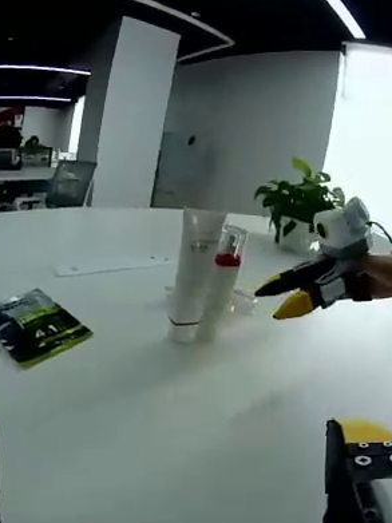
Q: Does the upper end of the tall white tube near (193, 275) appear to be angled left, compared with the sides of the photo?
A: no
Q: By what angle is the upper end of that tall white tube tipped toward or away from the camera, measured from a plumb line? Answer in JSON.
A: {"direction": "away", "degrees": 2}
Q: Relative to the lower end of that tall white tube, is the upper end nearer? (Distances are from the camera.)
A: yes
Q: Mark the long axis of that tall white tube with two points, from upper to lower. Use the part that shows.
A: (207, 209) and (177, 342)
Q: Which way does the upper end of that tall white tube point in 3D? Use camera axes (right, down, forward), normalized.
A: x=0.20, y=-0.93, z=-0.31
